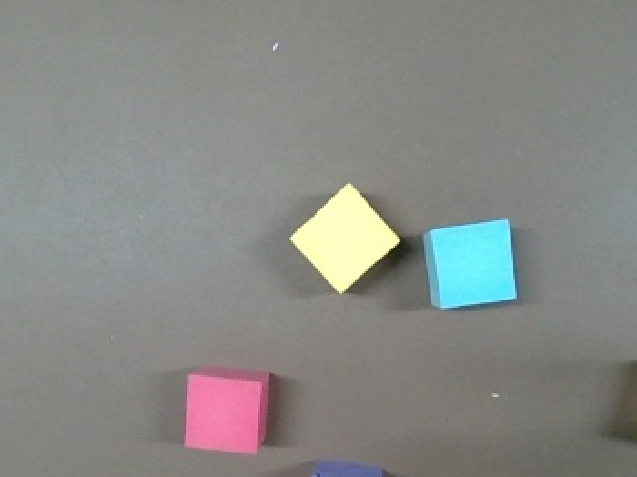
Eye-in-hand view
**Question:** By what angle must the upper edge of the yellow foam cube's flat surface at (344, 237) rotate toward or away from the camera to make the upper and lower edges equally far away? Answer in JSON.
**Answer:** {"turn": "toward", "degrees": 4}

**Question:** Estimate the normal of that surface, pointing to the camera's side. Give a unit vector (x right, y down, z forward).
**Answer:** [-0.05, -0.06, -1.00]

